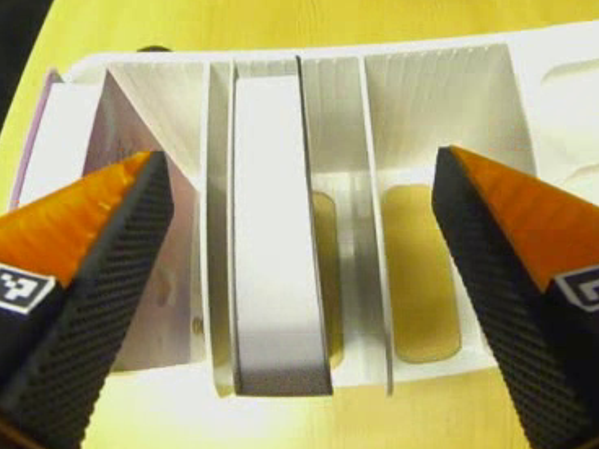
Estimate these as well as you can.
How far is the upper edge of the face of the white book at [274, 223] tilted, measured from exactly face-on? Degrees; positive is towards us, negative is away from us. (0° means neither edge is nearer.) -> -13
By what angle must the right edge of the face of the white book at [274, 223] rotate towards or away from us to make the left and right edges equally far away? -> Turn it 6 degrees away from us
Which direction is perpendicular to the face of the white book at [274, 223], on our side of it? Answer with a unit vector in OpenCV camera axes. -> x=-0.06, y=-0.21, z=-0.97
